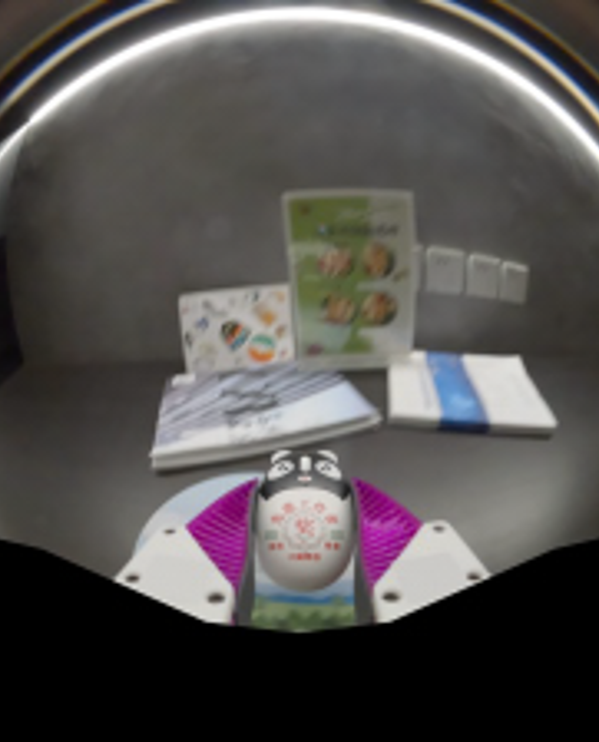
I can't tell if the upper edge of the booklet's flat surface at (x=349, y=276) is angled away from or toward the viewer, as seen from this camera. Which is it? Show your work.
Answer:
Normal (right, down, forward): x=-0.03, y=0.45, z=-0.89
Result: toward
